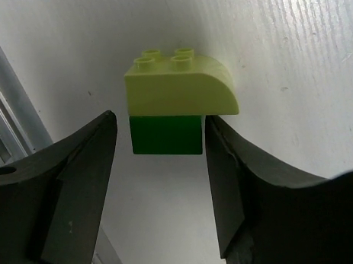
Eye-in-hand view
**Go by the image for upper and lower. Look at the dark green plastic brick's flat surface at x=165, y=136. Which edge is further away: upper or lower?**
the lower edge

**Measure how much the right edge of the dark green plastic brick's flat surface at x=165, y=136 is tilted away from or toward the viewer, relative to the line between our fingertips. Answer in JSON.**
{"direction": "toward", "degrees": 5}

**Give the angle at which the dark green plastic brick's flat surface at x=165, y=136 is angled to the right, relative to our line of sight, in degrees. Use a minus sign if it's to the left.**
-7

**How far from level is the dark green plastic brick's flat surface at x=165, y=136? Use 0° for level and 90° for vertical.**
1°

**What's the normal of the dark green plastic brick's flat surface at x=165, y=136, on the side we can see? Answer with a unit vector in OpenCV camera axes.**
[-0.08, 0.47, -0.88]

